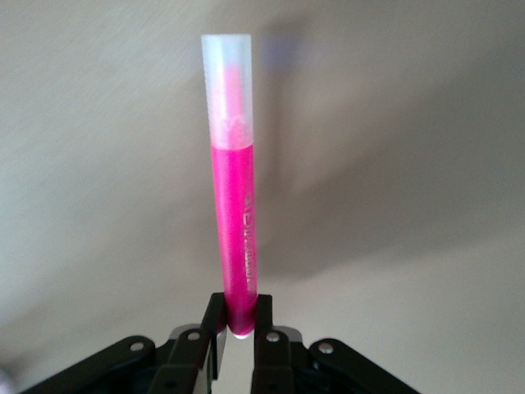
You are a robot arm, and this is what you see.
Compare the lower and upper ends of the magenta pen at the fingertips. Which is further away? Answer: the lower end
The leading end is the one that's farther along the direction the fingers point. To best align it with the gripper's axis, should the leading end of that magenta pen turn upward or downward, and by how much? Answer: turn it upward by 70 degrees
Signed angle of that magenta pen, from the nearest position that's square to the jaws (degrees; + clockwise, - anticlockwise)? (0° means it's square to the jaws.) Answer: 0
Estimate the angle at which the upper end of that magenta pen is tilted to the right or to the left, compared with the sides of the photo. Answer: to the left by 3 degrees
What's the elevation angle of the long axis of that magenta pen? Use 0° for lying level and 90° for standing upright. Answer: 2 degrees
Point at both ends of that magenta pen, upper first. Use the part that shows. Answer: column 225, row 35 and column 242, row 337
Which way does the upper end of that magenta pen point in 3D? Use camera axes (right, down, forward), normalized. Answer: [-0.01, -0.90, -0.44]
